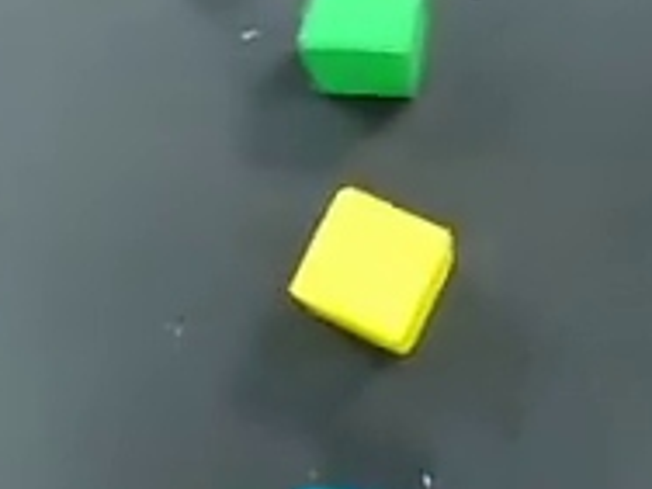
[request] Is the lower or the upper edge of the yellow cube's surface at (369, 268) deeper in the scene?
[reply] the upper edge
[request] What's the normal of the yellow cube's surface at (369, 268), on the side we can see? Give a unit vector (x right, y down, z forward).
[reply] x=-0.18, y=-0.28, z=-0.94
